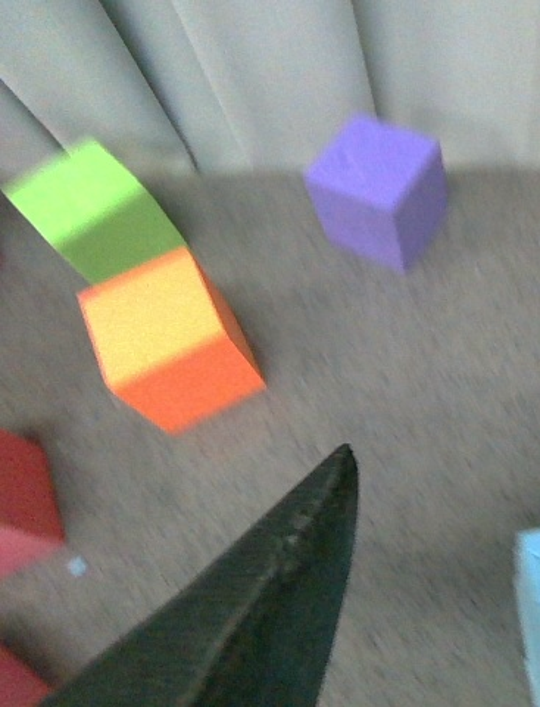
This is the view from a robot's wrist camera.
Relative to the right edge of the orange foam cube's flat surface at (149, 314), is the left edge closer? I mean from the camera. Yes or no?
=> no
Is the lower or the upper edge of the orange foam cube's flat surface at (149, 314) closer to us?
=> lower
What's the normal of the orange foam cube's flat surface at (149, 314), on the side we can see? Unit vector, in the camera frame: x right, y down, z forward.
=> x=-0.28, y=-0.43, z=-0.86
